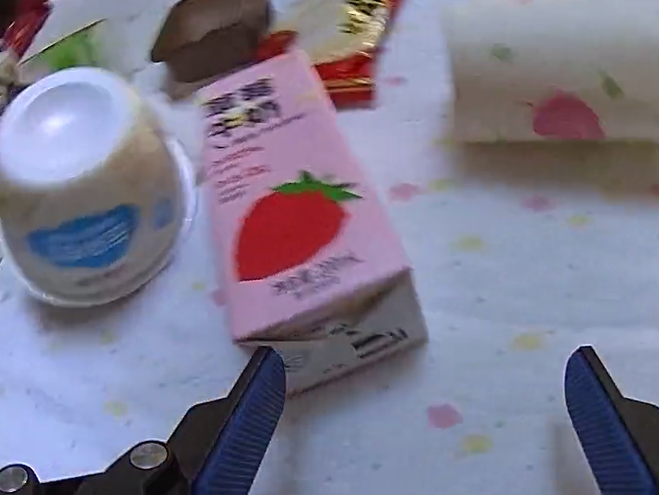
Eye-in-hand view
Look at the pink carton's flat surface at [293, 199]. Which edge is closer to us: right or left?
right

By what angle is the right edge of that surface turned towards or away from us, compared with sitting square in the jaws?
8 degrees towards

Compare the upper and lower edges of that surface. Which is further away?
upper

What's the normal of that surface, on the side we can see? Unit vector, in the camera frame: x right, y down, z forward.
x=-0.28, y=-0.56, z=-0.78

